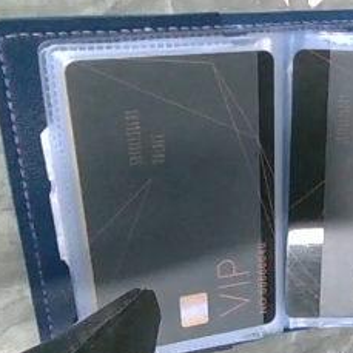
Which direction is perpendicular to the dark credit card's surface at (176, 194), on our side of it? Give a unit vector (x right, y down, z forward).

[0.21, 0.30, -0.93]

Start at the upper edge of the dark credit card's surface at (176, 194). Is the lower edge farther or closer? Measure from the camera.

farther

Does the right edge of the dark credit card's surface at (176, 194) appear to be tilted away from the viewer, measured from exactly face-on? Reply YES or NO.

YES

